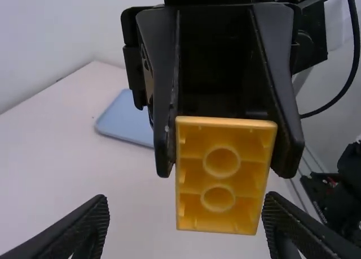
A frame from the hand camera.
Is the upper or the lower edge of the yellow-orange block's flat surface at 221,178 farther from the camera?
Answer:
The lower edge.
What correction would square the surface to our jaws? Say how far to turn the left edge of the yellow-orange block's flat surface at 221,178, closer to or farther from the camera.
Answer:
Turn it 3° closer to the camera.
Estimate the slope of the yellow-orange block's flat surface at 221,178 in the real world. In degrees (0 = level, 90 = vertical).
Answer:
84°.
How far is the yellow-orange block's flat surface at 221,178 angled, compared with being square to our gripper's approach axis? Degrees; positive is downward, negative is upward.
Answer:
-2
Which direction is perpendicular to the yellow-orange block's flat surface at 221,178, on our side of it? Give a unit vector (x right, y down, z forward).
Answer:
x=-0.07, y=0.42, z=-0.90
